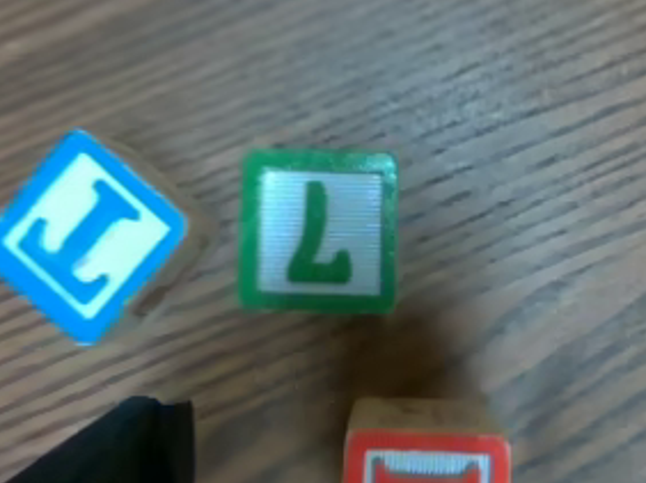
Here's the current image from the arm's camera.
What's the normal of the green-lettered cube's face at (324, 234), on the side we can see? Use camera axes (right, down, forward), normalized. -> [-0.08, 0.00, -1.00]
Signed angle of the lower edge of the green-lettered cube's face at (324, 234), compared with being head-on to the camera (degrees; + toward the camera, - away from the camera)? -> 1
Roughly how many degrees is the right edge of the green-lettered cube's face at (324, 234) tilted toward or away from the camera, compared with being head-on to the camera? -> toward the camera by 5 degrees
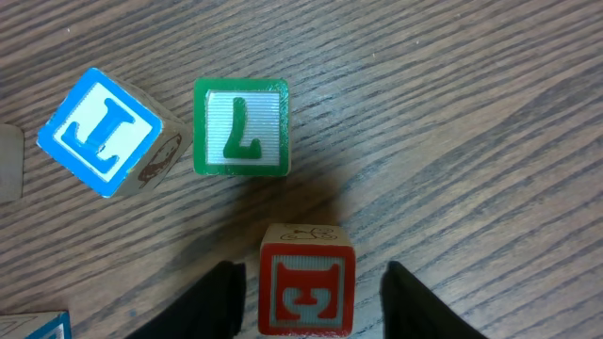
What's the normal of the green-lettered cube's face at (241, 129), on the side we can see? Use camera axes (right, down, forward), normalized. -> [0.02, 0.03, -1.00]
